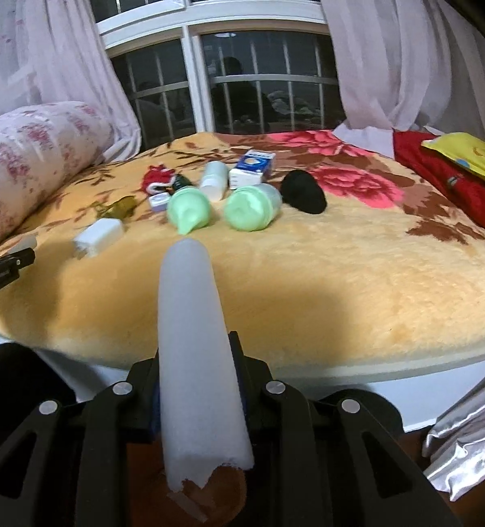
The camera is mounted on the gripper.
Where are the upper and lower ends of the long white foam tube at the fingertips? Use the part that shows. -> x=183, y=238 and x=211, y=490
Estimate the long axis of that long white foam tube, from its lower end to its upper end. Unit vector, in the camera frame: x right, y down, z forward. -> (-0.24, -0.53, 0.81)
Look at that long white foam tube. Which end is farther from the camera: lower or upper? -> upper
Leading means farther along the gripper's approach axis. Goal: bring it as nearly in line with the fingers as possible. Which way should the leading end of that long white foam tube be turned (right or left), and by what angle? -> turn it 6 deg right
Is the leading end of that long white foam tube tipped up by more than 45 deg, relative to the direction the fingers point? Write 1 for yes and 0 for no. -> 0
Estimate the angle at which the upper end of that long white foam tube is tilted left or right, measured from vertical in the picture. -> 6 deg left
